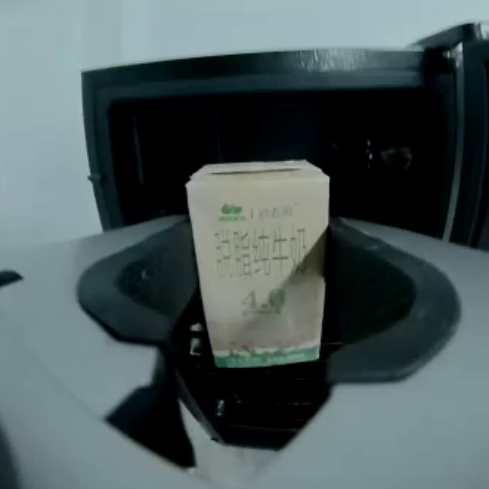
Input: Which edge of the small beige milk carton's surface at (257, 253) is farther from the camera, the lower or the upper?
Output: lower
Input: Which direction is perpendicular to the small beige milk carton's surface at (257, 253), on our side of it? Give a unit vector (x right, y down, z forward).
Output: x=-0.03, y=0.48, z=-0.88
